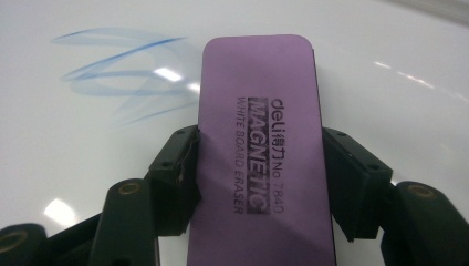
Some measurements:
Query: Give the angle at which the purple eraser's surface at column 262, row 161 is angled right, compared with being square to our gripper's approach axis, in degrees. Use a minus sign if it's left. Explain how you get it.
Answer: Normal (right, down, forward): x=-0.08, y=-0.27, z=-0.96
Fingers: x=-0.01, y=-0.31, z=0.95
Result: -6
